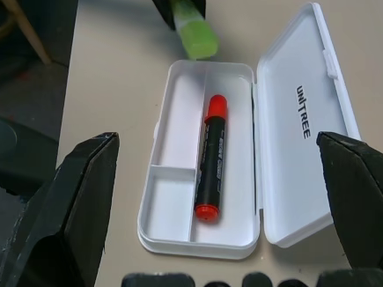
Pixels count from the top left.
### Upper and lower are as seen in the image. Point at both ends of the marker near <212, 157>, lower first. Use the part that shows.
<206, 221> and <218, 95>

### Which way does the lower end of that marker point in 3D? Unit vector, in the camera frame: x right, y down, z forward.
(-0.12, 0.78, -0.62)

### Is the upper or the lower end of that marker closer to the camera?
The lower end

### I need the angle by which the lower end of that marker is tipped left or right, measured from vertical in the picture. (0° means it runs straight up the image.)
6° left

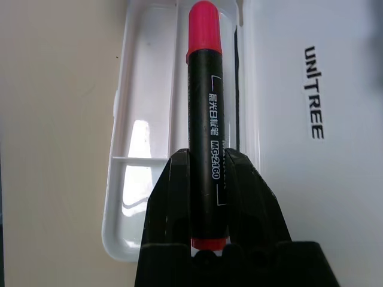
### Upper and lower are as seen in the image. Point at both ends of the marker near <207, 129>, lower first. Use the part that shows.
<211, 250> and <202, 1>

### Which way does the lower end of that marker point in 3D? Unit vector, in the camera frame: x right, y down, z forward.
(0.02, 0.98, -0.18)

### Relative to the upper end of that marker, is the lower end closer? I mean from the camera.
Yes

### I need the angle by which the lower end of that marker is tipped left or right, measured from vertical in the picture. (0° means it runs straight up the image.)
2° right

